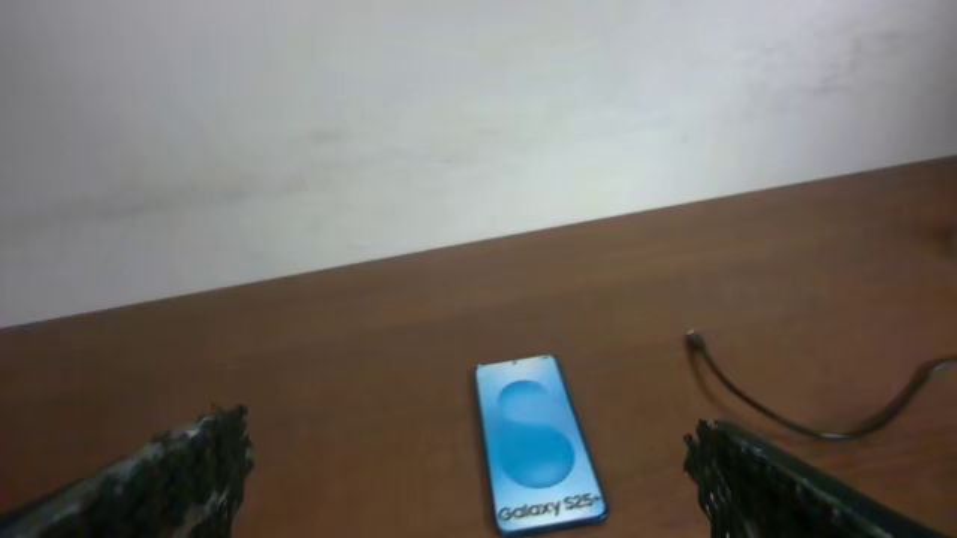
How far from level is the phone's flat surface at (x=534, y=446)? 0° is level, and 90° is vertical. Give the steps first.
Normal (right, down, forward): [-0.12, -0.83, -0.54]
Up: [-0.10, -0.84, -0.53]
Result: 1°

